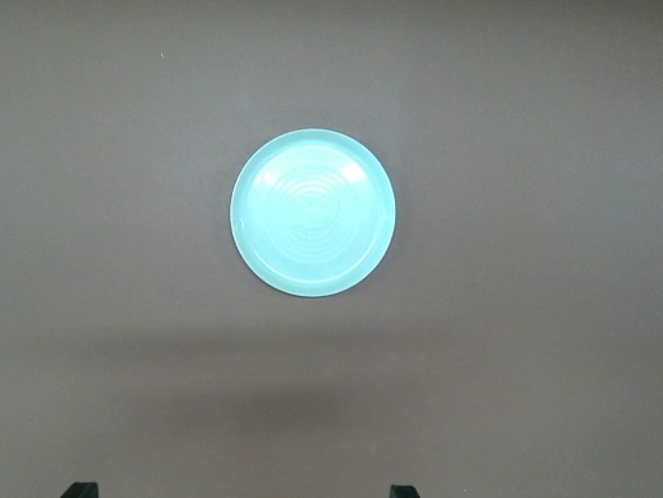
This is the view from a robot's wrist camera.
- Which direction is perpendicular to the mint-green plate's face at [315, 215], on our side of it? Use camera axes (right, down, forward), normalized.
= [0.12, 0.03, -0.99]
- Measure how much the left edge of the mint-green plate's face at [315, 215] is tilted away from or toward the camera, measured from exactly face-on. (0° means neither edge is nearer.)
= Toward by 5°
